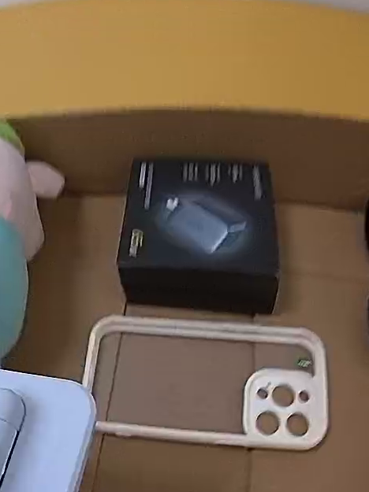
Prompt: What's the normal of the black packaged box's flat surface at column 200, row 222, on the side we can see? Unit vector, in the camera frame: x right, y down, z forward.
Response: x=-0.04, y=-0.62, z=-0.79

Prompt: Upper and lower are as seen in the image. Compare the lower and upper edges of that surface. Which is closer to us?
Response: the lower edge

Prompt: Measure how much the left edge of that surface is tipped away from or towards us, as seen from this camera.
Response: away from us by 1°

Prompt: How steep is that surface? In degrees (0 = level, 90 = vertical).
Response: 3°

